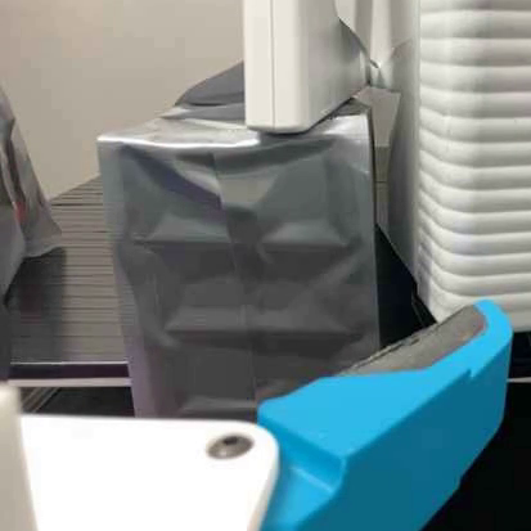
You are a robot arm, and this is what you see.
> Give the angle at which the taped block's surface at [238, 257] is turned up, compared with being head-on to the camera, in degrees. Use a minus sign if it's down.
-26
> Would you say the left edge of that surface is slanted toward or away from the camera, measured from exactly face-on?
away from the camera
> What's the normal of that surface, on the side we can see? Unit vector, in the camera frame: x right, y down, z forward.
x=-0.25, y=0.43, z=-0.86
